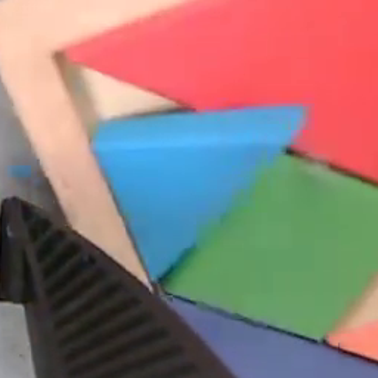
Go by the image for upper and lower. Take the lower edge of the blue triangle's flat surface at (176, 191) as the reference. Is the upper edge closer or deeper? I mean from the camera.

closer

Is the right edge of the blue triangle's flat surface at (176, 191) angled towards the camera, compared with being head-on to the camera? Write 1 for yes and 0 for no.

0

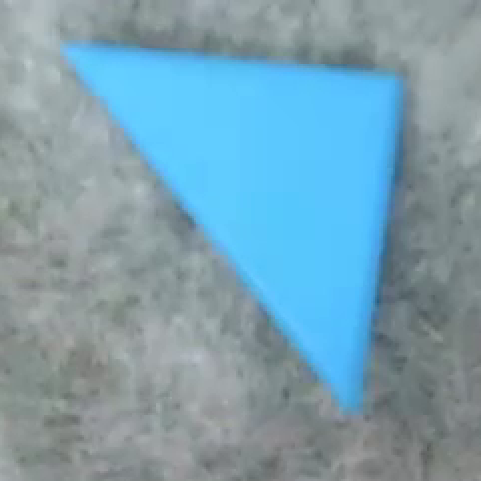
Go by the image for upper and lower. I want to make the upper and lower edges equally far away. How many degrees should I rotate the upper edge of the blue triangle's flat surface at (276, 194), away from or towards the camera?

turn it 3° towards the camera

